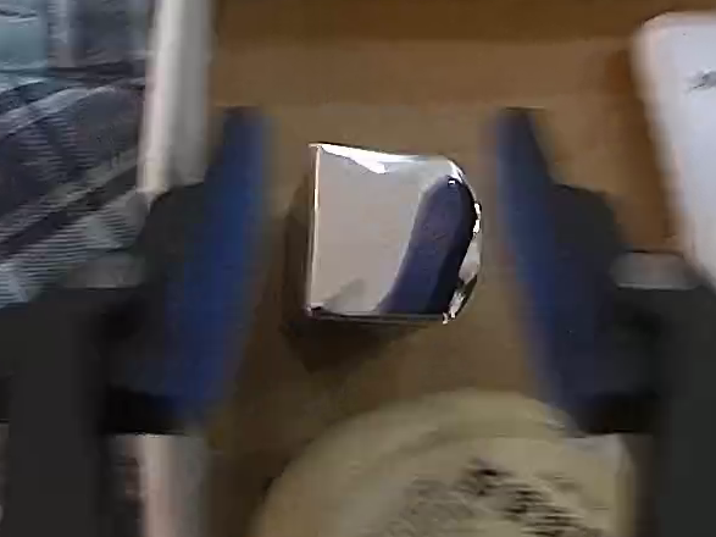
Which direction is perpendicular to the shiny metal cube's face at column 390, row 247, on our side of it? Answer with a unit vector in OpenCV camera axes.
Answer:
[0.13, 0.01, -0.99]
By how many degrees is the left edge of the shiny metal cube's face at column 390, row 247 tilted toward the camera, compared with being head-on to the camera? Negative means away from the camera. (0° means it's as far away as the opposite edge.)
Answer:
10
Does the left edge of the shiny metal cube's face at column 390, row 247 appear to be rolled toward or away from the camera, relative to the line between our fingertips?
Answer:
Toward
